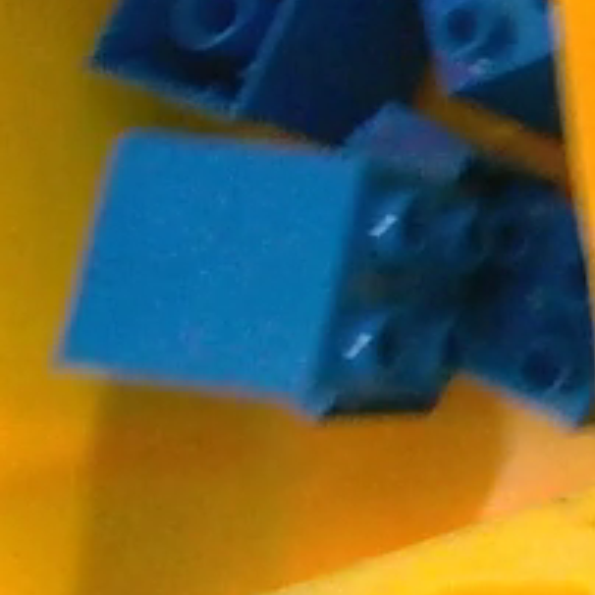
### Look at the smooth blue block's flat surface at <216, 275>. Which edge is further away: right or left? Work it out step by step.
Normal (right, down, forward): [-0.60, -0.02, -0.80]
Result: left

